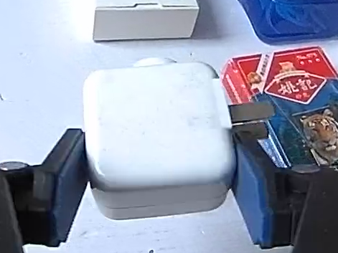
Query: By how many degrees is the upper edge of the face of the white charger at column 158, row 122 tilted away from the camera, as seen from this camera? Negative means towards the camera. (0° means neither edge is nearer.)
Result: 32
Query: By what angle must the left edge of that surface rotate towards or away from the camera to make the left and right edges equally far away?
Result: 0°
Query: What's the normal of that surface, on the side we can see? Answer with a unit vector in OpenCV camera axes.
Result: x=0.02, y=-0.53, z=-0.85
